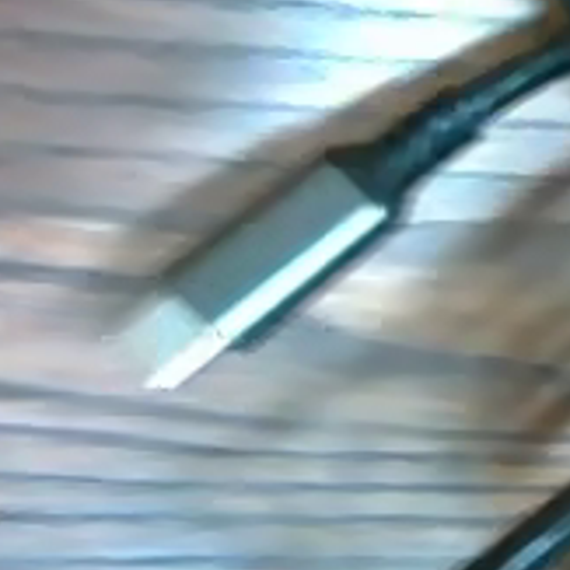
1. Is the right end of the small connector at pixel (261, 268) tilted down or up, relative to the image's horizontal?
Up.
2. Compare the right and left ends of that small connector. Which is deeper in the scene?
Left.
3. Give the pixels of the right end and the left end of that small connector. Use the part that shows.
(384, 176) and (129, 368)
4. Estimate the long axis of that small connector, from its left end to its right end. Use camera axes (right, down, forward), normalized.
[0.74, -0.63, -0.22]
